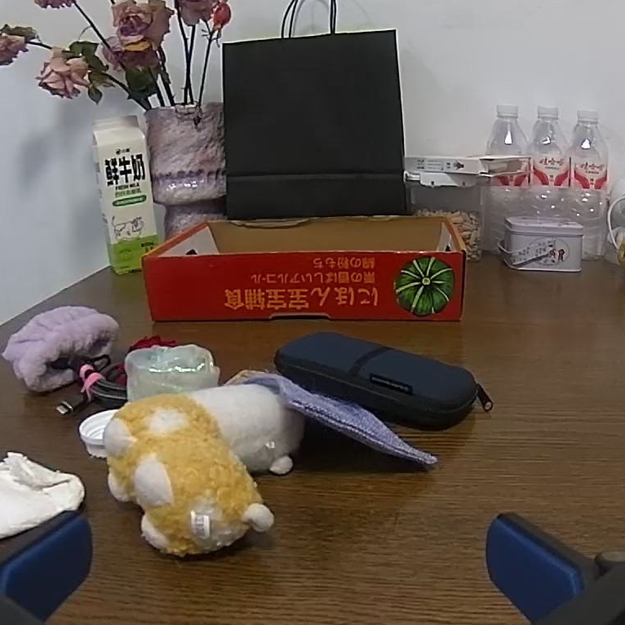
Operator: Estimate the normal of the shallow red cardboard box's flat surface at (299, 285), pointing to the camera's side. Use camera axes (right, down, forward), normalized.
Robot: [-0.13, 0.35, -0.93]
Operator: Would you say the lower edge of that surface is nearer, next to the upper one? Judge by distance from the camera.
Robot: no
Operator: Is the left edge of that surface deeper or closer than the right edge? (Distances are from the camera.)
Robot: deeper
